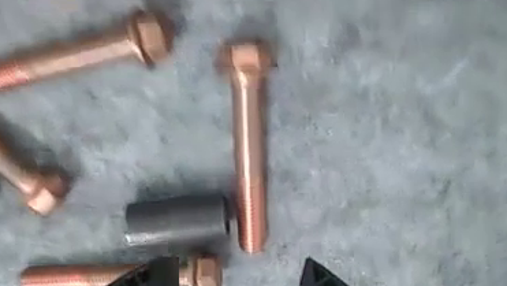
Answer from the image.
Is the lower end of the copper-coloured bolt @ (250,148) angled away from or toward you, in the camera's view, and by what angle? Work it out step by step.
Ends: lower (253,252); upper (247,42)
Axis, upper to lower (right, down, forward): (0.03, 0.95, 0.32)
Result: away by 20°

